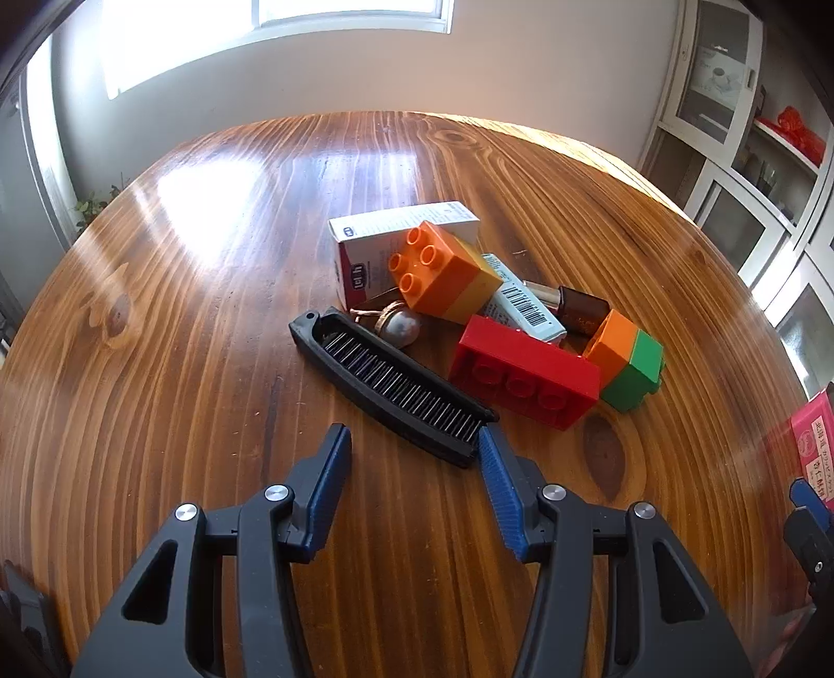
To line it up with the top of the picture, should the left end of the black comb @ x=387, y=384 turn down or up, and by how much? Turn it down by 36°
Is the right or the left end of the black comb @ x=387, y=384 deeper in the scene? Left
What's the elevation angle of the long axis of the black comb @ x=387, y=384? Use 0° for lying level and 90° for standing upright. 3°
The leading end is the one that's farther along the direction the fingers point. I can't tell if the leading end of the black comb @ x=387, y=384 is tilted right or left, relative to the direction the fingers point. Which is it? Left
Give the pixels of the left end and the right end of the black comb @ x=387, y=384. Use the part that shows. x=295, y=316 and x=481, y=450
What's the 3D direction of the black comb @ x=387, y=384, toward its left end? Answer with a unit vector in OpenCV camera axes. (-0.81, -0.53, 0.27)
